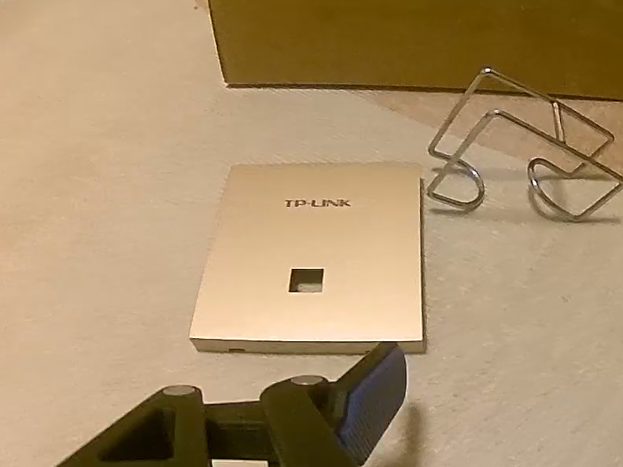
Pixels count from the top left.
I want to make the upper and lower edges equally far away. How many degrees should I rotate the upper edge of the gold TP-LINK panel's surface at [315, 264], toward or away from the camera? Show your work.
Normal (right, down, forward): [-0.15, -0.63, -0.76]
Result: Turn it toward the camera by 36°
